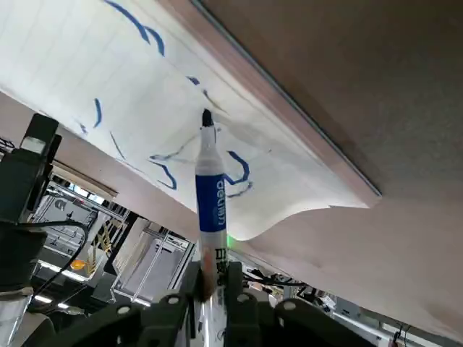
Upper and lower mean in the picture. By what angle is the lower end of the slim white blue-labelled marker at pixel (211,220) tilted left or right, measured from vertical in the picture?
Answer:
3° right
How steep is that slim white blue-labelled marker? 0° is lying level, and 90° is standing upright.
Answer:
50°
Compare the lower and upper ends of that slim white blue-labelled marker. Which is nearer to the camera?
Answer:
the upper end
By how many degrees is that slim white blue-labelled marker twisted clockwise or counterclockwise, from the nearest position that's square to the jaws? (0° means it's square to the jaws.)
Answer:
1° counterclockwise
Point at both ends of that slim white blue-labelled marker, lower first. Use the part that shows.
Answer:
(217,346) and (206,109)
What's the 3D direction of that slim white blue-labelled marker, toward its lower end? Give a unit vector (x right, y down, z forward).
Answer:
(0.03, 0.98, 0.19)
